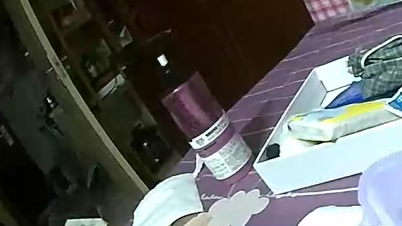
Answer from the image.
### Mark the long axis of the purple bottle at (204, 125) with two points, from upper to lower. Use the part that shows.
(172, 77) and (238, 172)

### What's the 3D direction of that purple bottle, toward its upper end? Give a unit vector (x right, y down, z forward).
x=-0.58, y=-0.79, z=-0.16

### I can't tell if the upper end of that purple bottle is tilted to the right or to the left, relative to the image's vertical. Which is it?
Left.

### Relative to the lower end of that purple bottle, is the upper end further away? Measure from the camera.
No.

